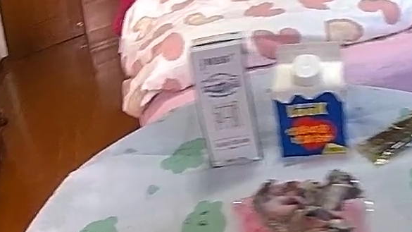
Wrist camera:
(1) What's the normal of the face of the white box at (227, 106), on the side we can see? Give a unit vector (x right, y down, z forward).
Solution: x=-0.10, y=0.44, z=-0.89
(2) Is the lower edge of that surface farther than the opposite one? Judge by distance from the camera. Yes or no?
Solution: Yes
